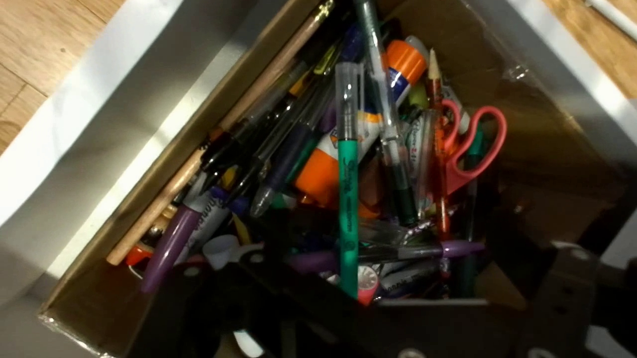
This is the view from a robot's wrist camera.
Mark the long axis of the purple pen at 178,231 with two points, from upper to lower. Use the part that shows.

208,175 and 145,292

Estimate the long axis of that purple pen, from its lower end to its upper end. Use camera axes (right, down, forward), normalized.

x=0.48, y=-0.88, z=-0.03

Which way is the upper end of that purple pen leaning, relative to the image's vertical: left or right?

Right.

